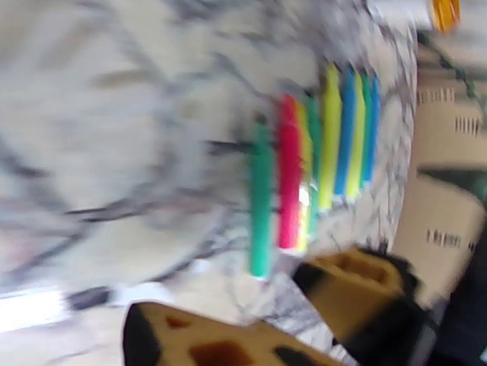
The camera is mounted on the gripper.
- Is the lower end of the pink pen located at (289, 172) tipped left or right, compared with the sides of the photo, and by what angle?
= Right by 1°.
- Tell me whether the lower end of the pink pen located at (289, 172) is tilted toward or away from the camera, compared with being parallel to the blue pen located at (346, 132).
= Away from the camera.
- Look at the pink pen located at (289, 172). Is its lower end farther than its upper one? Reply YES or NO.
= YES
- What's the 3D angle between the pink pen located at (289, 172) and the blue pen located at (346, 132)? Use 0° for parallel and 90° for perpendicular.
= 19°.
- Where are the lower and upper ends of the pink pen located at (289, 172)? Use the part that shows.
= (287, 249) and (285, 95)
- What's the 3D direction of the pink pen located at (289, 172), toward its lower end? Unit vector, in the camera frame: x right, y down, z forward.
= [0.07, 0.92, 0.38]
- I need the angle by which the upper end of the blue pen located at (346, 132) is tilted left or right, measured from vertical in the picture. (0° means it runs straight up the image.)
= Right by 5°.
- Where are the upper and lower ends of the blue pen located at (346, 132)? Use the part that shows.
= (350, 68) and (338, 195)
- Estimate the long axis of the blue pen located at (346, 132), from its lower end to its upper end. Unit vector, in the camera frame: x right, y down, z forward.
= [0.12, -0.99, -0.12]
